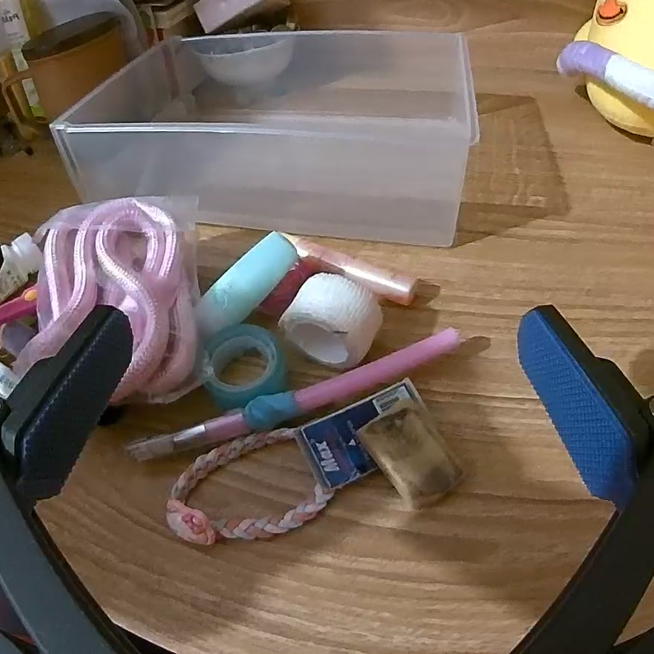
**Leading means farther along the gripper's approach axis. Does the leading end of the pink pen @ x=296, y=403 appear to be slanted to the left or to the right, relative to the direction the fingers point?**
To the right.

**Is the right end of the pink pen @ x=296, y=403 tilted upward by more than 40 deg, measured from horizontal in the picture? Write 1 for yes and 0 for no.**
0

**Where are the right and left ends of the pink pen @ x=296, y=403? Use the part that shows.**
x=460, y=334 and x=126, y=452

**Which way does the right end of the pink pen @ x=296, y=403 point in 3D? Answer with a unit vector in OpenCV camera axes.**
x=0.93, y=-0.36, z=0.09

